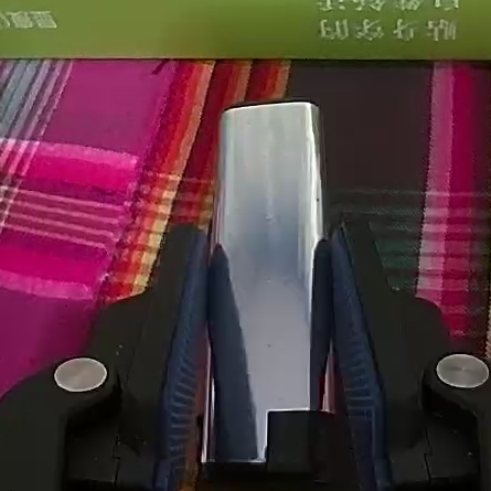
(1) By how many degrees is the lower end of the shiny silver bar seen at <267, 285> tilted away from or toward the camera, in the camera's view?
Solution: toward the camera by 25 deg
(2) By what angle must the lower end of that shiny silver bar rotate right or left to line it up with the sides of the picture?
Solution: turn it right by 2 deg
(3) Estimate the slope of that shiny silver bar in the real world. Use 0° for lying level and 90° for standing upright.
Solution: 1 deg
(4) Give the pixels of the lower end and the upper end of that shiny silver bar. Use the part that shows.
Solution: <260, 467> and <273, 102>
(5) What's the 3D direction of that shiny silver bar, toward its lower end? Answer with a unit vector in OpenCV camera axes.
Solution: (-0.05, 0.89, -0.45)
